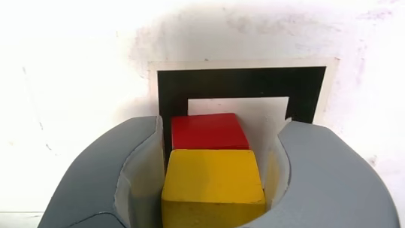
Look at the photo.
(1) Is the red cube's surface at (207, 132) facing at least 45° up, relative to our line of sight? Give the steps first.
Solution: Normal (right, down, forward): (0.02, -0.90, -0.44)
Result: yes
